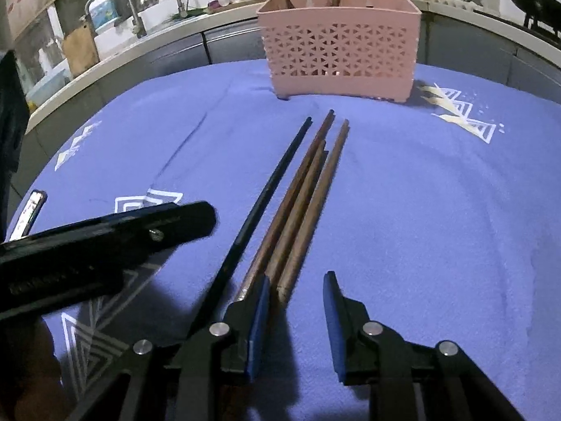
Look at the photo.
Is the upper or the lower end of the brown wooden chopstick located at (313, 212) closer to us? Lower
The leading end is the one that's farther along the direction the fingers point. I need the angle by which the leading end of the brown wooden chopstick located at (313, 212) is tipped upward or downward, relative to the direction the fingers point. Up by 42 degrees
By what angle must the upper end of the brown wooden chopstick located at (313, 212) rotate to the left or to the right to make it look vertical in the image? Turn it left by 21 degrees
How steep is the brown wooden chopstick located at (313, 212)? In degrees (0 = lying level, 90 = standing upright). 0 degrees
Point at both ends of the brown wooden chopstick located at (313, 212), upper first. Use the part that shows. (347, 120) and (278, 303)
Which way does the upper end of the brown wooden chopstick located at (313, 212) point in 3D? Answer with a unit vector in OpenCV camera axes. (0.36, -0.77, 0.53)
